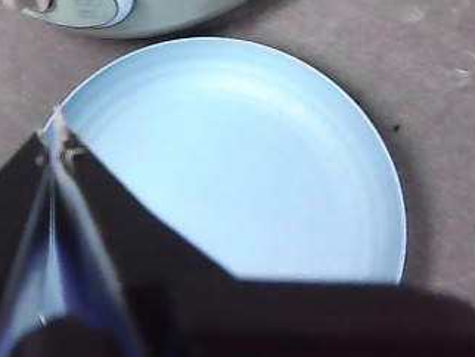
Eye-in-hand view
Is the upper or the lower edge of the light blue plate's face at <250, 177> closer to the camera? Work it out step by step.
Normal (right, down, forward): (-0.09, -0.31, -0.95)
Result: The lower edge.
